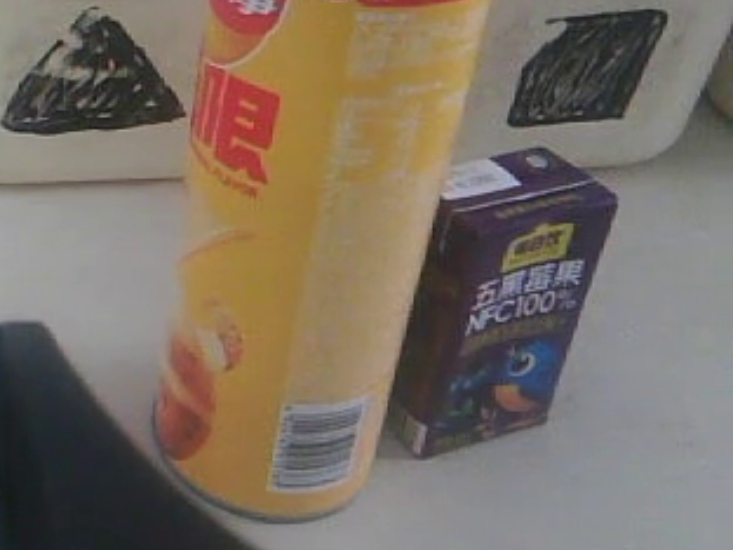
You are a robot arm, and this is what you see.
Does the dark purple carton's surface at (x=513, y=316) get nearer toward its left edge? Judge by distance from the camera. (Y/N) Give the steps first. Normal (right, down, forward): x=0.55, y=0.60, z=-0.58
Result: Y
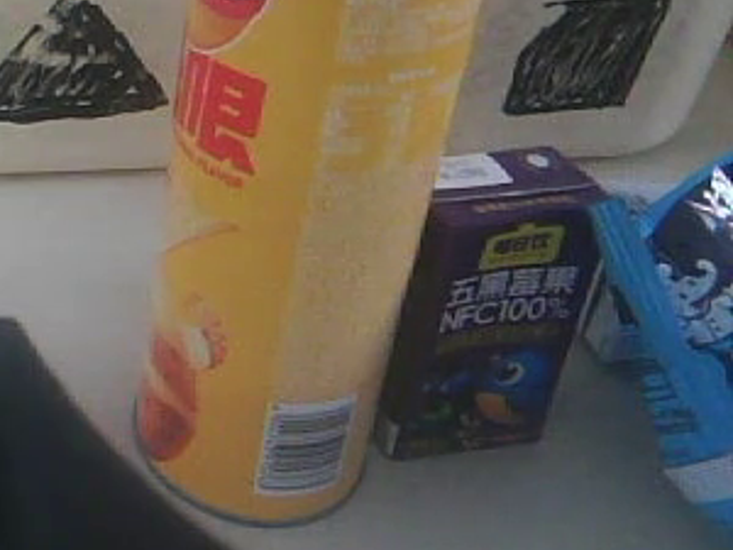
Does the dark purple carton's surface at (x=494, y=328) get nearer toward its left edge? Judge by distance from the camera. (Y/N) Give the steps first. Normal (right, down, forward): x=0.42, y=0.63, z=-0.65
Result: Y
